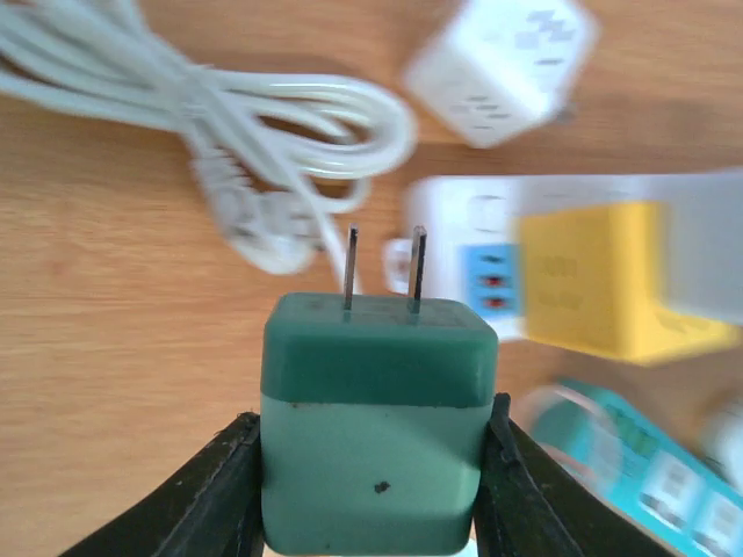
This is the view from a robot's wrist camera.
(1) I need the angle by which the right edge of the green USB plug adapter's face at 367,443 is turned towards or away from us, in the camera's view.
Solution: 5 degrees away
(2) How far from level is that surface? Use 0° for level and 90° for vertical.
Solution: 19 degrees
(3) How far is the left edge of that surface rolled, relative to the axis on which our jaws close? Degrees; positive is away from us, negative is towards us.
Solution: -5
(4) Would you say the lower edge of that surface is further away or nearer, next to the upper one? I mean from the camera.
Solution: further away
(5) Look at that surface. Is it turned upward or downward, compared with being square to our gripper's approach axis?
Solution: up
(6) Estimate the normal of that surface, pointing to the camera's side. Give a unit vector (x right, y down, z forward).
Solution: [0.08, 0.20, -0.98]
